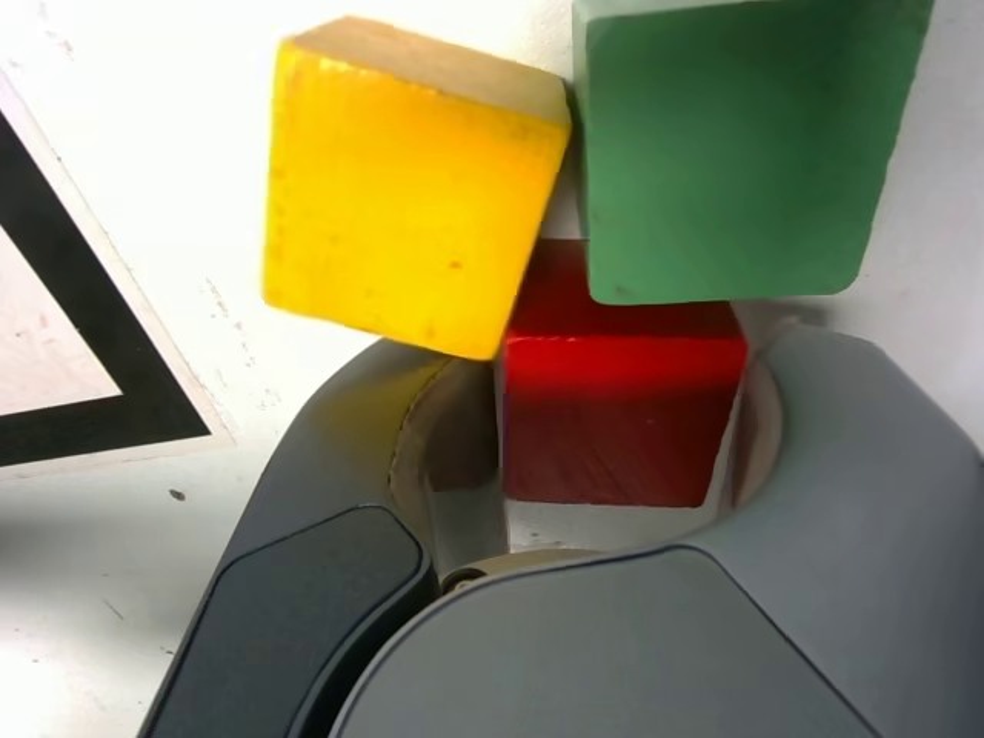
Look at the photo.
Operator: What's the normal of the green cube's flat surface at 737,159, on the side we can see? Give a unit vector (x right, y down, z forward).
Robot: (-0.10, 0.56, -0.82)
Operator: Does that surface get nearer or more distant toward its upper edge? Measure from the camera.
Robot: nearer
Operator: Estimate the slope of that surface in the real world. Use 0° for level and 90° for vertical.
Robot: 2 degrees
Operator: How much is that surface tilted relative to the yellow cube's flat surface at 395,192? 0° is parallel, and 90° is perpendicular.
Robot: 3 degrees
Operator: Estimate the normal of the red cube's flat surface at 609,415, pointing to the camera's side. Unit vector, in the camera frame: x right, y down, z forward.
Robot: (-0.08, 0.51, -0.86)
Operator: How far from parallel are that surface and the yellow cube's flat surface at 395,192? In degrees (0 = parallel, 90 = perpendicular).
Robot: 3 degrees
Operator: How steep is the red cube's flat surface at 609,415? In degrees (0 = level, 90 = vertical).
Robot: 4 degrees
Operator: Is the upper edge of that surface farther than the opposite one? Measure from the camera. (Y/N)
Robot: N
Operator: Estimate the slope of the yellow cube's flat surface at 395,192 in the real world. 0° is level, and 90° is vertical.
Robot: 2 degrees
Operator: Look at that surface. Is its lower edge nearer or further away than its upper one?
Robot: further away
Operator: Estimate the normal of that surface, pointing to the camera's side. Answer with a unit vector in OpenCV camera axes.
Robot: (-0.06, 0.54, -0.84)
